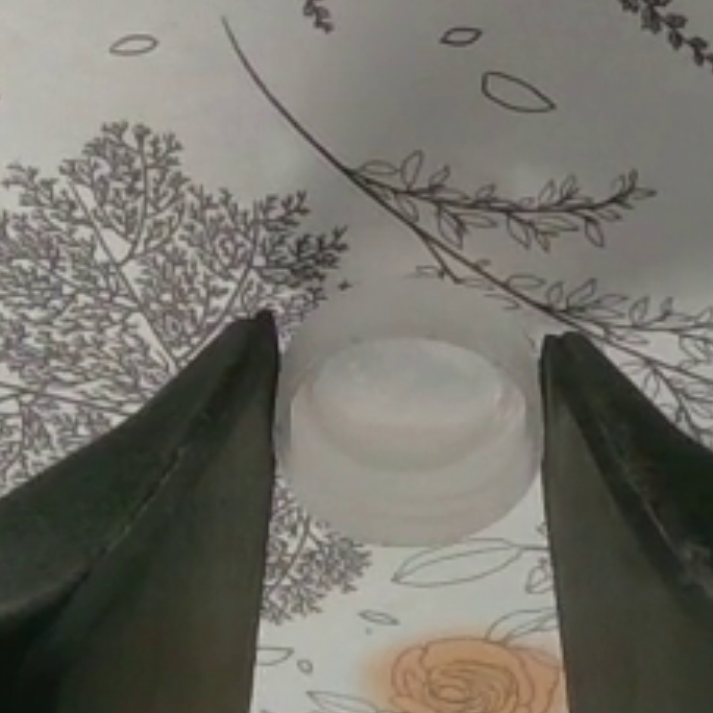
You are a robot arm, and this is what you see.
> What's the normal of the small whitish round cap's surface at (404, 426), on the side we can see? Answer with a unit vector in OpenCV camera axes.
(0.04, 0.28, -0.96)
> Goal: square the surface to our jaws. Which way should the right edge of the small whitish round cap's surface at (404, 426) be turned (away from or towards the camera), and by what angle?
Turn it towards the camera by 5°
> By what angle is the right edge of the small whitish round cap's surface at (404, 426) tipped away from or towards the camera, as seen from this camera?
Away from the camera by 5°
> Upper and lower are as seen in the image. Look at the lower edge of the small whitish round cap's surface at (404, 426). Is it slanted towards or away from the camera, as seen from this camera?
Away from the camera
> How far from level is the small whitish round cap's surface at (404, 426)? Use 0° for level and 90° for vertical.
27°
